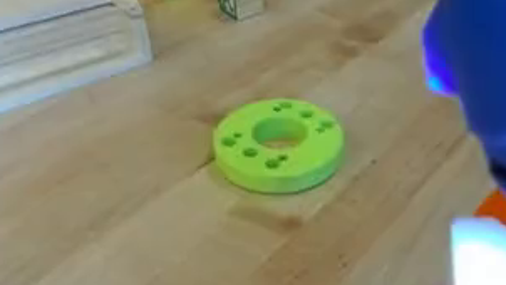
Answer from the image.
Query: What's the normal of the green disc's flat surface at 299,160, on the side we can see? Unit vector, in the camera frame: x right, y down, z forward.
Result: (-0.06, -0.78, -0.62)
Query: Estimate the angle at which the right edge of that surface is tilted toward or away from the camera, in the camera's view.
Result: Toward the camera by 2°
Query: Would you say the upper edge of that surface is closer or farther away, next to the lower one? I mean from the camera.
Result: Farther away
